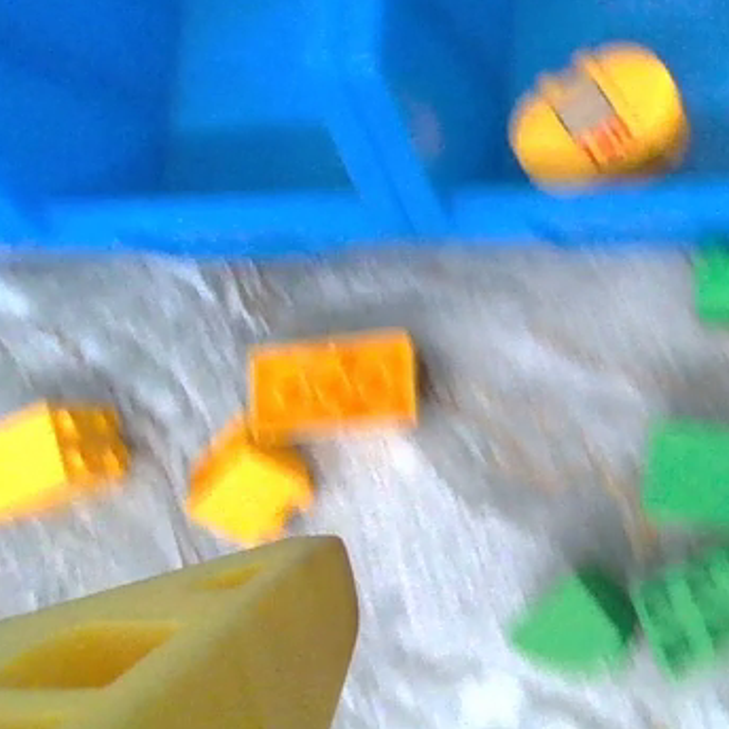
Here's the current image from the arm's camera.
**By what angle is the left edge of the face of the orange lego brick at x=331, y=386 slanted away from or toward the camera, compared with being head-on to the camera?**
29 degrees away

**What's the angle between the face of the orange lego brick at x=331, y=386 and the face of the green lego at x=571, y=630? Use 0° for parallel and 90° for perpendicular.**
2 degrees

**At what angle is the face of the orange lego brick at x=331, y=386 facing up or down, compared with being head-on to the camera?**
0 degrees

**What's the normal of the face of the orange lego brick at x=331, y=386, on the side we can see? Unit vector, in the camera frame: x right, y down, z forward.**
[-0.45, -0.02, -0.89]

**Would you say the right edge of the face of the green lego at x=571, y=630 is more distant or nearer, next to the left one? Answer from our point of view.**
nearer

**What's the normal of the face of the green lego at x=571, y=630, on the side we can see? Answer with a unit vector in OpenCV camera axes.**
[-0.45, -0.05, -0.89]

